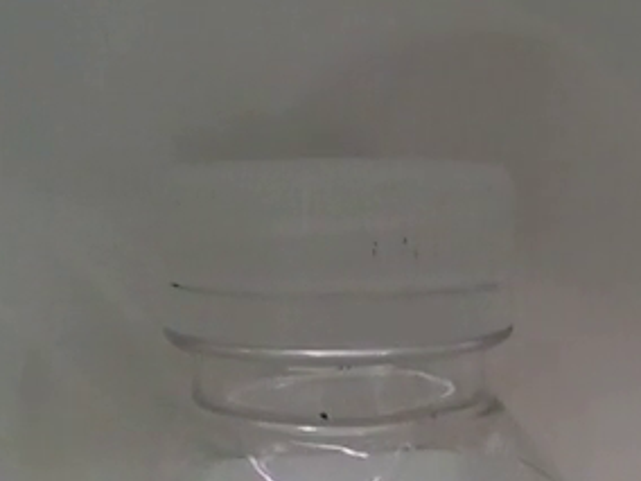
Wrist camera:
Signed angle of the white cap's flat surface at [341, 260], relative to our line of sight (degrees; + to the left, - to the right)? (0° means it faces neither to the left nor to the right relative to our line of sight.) -4
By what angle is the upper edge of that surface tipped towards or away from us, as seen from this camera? 3° towards.
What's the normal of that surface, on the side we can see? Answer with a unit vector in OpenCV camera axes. [0.05, 0.03, -1.00]
